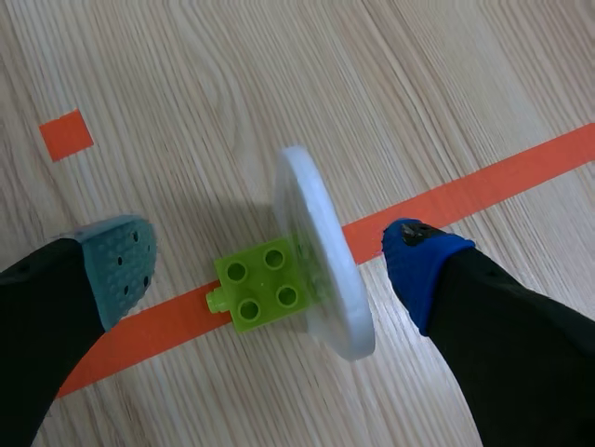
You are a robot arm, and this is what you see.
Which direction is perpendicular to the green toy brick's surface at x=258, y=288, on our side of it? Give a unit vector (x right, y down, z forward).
x=0.14, y=-0.17, z=-0.97
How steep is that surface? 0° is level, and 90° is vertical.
3 degrees.
